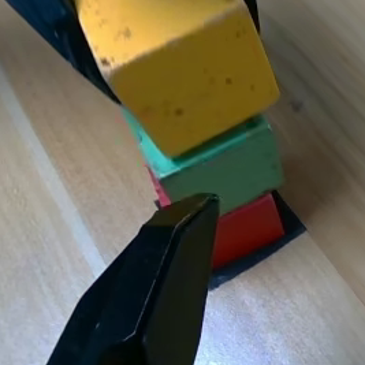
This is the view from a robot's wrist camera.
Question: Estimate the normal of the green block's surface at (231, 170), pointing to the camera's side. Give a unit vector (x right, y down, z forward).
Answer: (0.37, 0.72, -0.59)

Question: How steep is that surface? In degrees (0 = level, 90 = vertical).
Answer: 88 deg

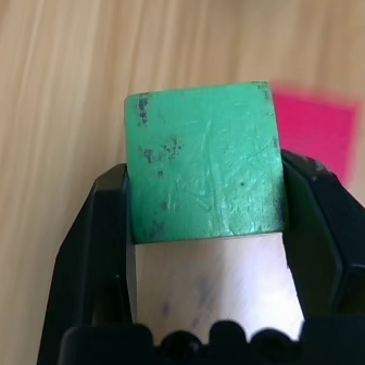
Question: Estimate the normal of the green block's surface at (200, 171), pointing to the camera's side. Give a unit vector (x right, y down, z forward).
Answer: (-0.02, -0.16, -0.99)

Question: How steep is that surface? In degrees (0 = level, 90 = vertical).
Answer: 6 deg

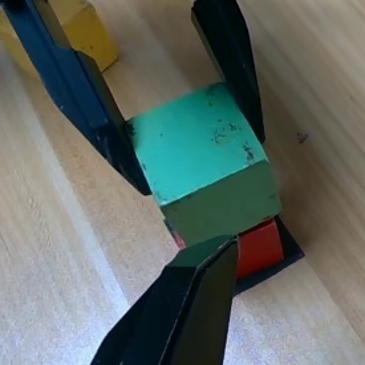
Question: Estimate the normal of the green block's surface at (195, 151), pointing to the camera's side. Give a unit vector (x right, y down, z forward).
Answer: (-0.24, -0.54, -0.81)

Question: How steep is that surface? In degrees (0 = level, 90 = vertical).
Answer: 1 deg

